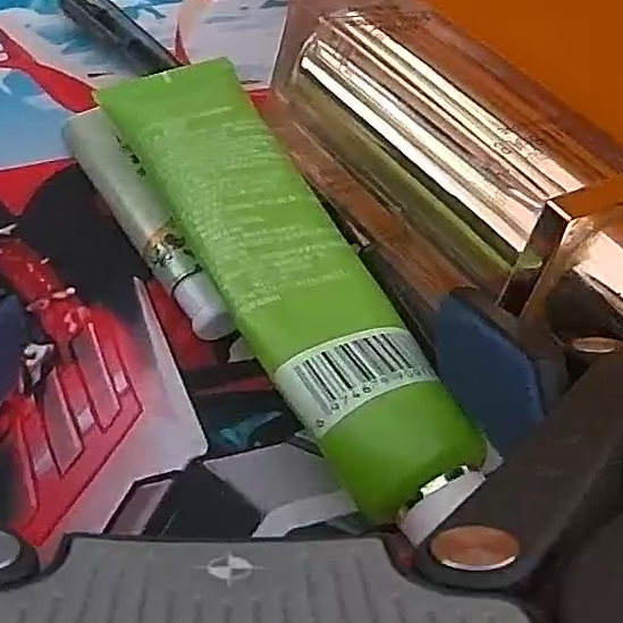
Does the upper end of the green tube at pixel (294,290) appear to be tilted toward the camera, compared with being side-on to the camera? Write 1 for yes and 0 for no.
0
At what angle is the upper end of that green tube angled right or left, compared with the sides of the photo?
34° left
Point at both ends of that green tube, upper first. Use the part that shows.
(142,63) and (447,512)
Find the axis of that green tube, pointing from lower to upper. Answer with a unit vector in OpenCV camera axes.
[-0.49, -0.72, 0.49]
